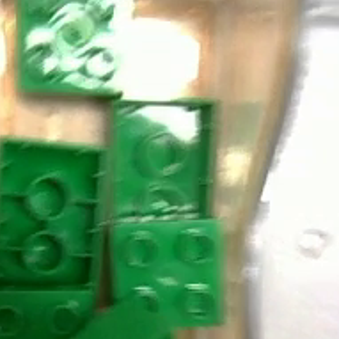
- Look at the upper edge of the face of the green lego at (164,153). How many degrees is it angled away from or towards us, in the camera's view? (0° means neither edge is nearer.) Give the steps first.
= Normal (right, down, forward): [0.17, -0.19, -0.97]
Result: Away by 12 deg.
